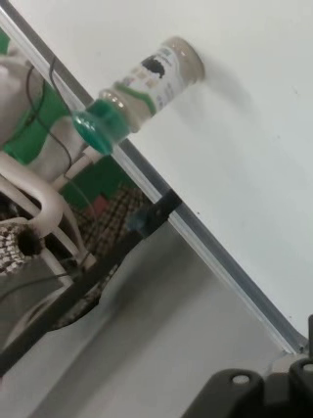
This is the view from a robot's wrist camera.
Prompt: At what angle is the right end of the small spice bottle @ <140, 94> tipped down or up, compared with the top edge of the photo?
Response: 38 deg up.

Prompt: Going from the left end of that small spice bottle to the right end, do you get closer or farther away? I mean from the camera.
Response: Farther away.

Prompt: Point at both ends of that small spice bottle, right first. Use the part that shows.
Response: <195, 51> and <83, 138>

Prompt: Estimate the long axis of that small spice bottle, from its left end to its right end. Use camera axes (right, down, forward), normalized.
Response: (0.69, -0.66, 0.29)

